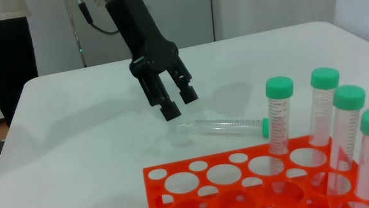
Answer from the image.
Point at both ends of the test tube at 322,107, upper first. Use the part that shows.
326,68 and 317,146
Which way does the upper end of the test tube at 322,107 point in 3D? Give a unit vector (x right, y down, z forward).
(-0.11, -0.84, -0.53)
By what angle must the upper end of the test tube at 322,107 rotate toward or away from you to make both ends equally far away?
turn it away from me by 33°
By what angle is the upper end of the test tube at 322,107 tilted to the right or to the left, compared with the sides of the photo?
right by 7°
